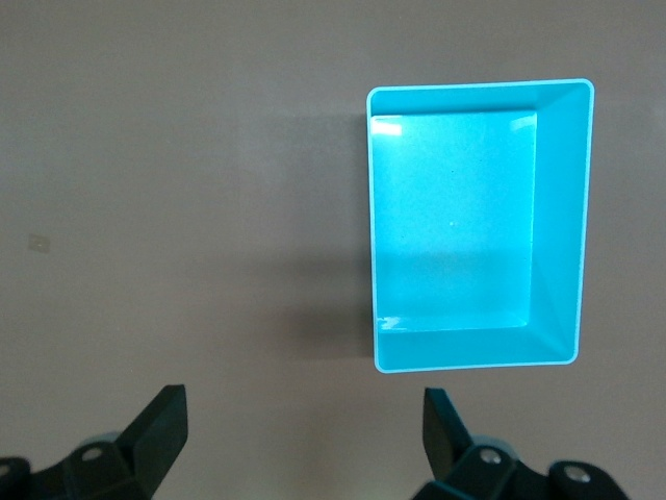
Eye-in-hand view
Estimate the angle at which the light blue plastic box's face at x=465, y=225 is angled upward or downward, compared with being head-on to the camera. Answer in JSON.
{"direction": "down", "degrees": 6}
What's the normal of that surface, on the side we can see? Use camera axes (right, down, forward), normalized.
x=0.00, y=0.15, z=-0.99
